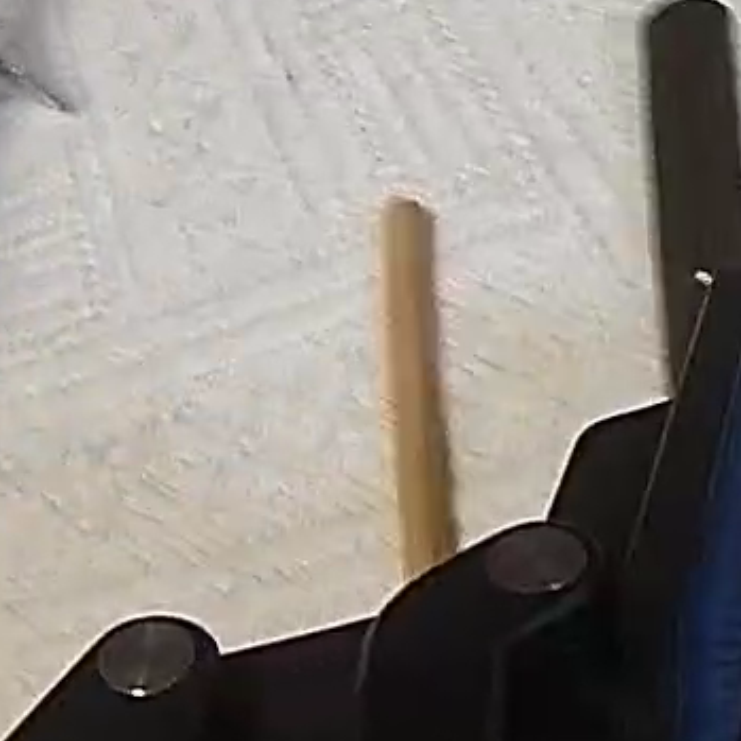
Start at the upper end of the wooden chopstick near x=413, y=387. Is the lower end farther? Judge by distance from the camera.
No.
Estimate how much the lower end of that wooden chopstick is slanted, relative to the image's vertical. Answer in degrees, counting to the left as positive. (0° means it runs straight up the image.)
-3
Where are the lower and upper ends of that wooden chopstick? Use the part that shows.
x=427, y=578 and x=406, y=196
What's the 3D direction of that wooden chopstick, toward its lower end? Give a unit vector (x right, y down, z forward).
(0.01, 0.94, -0.33)
